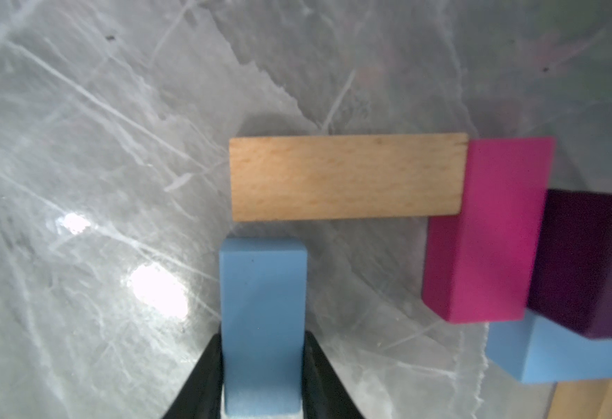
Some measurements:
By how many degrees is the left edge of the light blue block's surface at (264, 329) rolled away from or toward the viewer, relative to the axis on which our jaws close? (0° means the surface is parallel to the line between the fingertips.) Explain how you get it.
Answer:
Normal (right, down, forward): (0.21, 0.13, -0.97)
Line between the fingertips: (0.99, 0.00, 0.16)
Result: toward the viewer by 3 degrees
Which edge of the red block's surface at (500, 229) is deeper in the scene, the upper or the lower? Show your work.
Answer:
Normal (right, down, forward): (0.19, 0.19, -0.96)
Result: the lower edge
